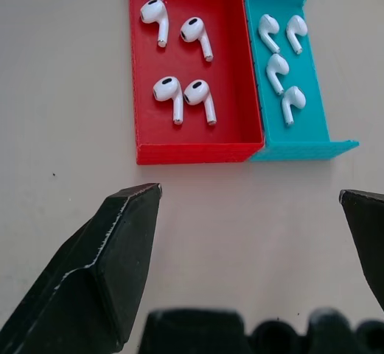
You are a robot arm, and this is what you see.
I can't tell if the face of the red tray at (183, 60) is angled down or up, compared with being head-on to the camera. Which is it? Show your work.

Normal (right, down, forward): x=0.18, y=-0.24, z=-0.95
Result: up

